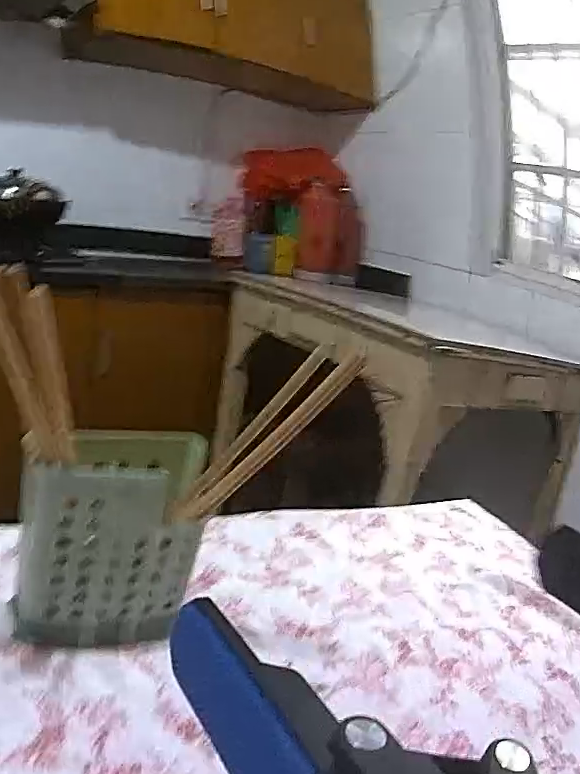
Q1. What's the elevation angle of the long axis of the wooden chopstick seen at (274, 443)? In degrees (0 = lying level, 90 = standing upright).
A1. 54°

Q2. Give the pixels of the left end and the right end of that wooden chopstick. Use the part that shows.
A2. (178, 528) and (364, 353)

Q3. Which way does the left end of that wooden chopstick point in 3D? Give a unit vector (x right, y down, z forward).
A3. x=-0.73, y=0.68, z=0.03

